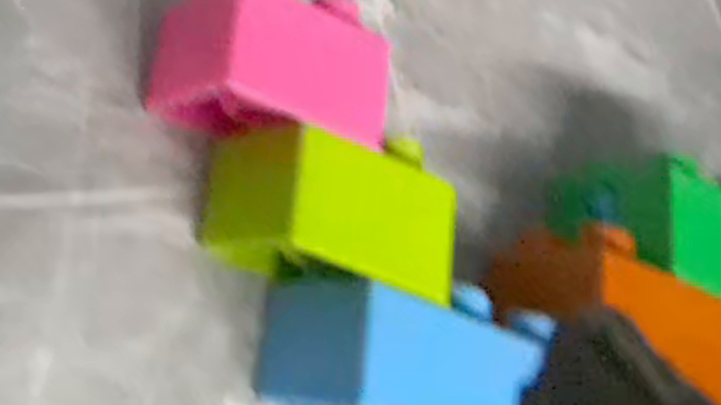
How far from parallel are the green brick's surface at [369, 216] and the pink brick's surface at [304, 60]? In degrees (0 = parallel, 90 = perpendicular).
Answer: 1°.
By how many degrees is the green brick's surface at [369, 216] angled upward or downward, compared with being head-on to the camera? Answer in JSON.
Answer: {"direction": "up", "degrees": 6}
